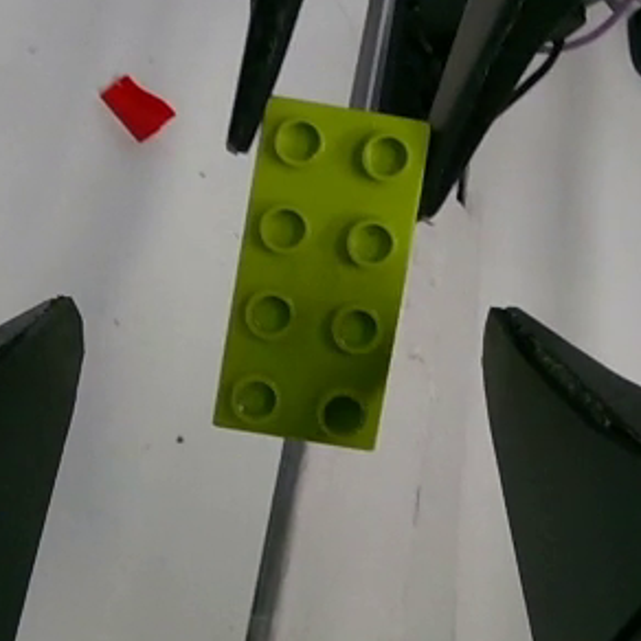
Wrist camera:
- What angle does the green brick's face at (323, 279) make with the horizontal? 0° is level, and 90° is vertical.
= 47 degrees
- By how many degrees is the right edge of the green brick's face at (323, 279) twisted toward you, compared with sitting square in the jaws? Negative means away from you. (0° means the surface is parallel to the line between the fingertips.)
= -1
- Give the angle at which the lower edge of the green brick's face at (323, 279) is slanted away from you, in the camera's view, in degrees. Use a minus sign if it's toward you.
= 6
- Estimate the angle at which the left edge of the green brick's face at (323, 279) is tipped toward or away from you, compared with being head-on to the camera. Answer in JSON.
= {"direction": "toward", "degrees": 1}
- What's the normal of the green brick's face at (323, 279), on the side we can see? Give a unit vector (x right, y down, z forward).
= (0.02, 0.16, -0.99)
